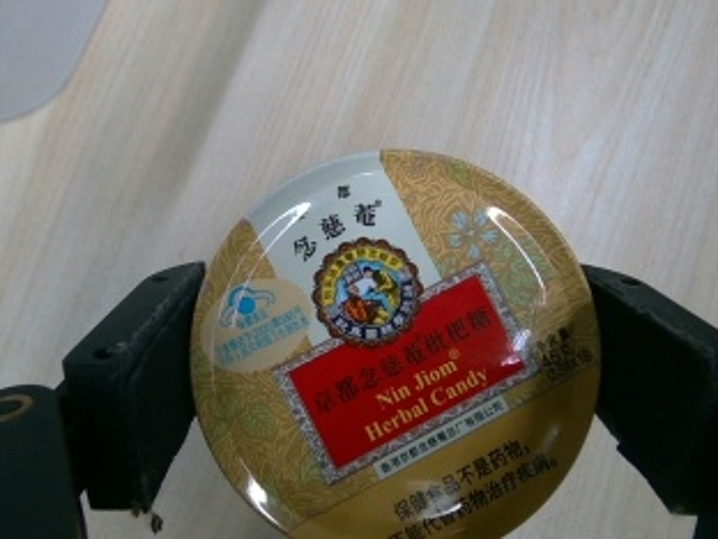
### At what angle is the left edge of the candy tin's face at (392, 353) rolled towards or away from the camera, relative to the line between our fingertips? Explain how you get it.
Normal (right, down, forward): x=0.05, y=-0.06, z=-1.00
Line between the fingertips: x=1.00, y=0.00, z=0.03
Result: towards by 1 degree

